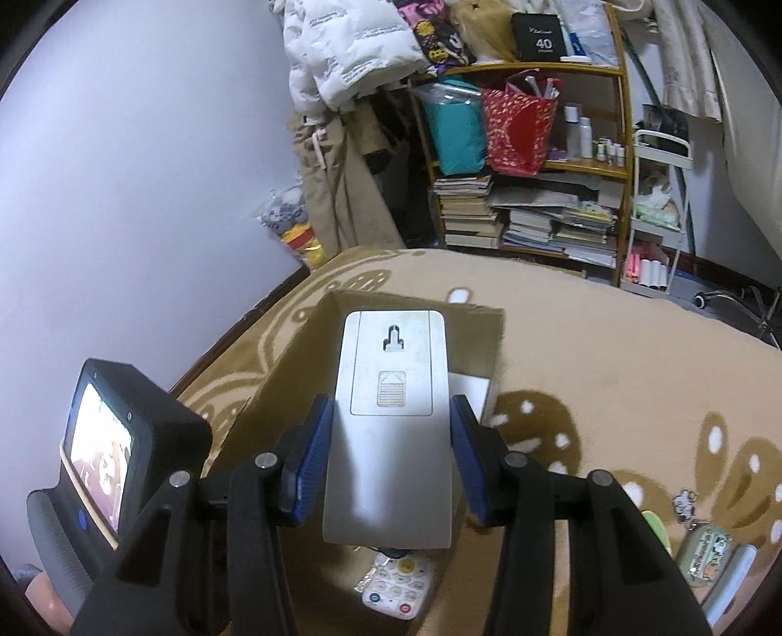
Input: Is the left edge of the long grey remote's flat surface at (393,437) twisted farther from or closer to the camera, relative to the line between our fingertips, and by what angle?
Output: Farther by 5 degrees
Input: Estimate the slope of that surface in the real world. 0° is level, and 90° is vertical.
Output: 14 degrees
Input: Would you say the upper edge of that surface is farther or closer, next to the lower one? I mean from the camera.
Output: Farther
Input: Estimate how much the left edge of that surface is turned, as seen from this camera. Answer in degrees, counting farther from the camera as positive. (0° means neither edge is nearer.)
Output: 4
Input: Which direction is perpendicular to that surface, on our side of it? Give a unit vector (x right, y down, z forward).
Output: (-0.07, -0.59, -0.80)
